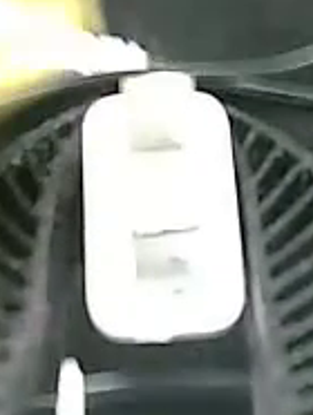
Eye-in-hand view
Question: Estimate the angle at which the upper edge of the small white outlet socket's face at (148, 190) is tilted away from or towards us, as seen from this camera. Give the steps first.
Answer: Normal (right, down, forward): (0.00, -0.17, -0.98)
Result: away from us by 11 degrees

